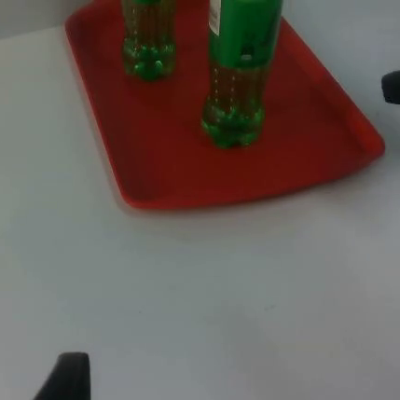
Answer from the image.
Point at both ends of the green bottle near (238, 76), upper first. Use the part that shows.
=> (247, 0) and (230, 146)
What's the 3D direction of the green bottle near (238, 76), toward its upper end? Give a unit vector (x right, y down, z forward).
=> [0.03, -0.59, -0.81]
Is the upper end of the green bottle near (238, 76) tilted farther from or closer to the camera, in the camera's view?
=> closer
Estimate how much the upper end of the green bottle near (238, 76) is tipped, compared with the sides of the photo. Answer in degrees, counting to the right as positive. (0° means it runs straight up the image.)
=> 7
